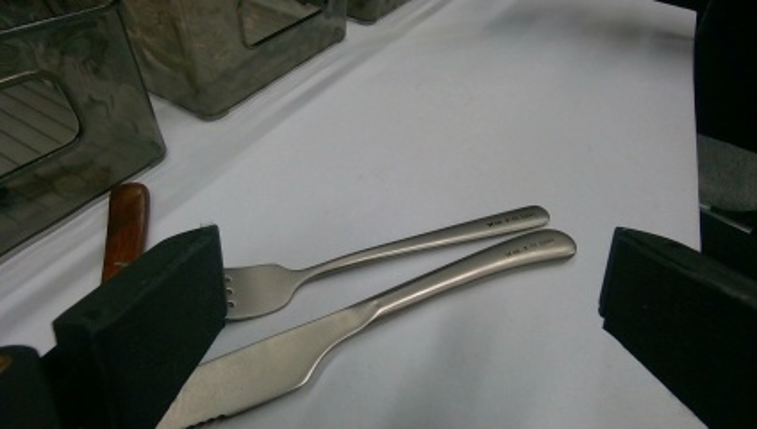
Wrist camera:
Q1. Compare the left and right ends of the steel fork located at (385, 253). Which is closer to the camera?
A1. Left

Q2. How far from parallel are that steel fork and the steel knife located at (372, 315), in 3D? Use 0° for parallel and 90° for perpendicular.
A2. 7 deg

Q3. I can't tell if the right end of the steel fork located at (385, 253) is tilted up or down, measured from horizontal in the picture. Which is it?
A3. Up

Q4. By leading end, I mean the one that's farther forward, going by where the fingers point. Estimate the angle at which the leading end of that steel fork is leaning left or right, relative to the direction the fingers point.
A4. Right by 69 deg

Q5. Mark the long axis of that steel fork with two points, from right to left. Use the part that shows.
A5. (546, 208) and (222, 297)

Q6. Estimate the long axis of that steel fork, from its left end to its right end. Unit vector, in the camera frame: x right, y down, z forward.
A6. x=0.92, y=-0.22, z=0.31

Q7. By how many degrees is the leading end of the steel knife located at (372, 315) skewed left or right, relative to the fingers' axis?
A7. Right by 62 deg

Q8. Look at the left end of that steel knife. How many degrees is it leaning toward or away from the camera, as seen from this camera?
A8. Toward by 20 deg

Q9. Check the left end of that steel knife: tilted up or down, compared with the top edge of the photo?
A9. Down

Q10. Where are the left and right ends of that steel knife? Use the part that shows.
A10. (153, 419) and (562, 223)

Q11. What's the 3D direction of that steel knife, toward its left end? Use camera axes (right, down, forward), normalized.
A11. x=-0.87, y=0.32, z=-0.37

